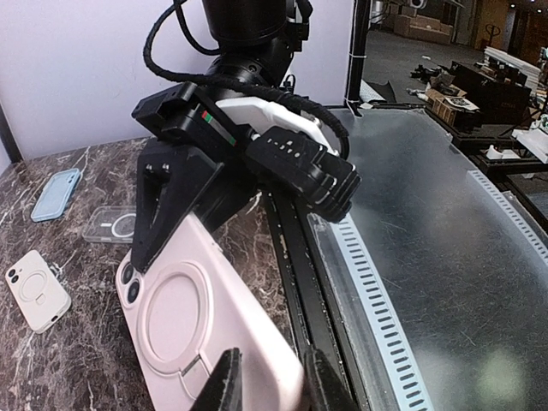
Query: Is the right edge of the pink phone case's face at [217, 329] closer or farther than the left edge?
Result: closer
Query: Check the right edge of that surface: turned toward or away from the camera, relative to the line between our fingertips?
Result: toward
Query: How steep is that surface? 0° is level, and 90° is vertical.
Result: 37 deg
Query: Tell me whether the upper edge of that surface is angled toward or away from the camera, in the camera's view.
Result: away
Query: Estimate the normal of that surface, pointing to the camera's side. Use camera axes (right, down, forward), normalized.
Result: [-0.56, -0.46, -0.69]
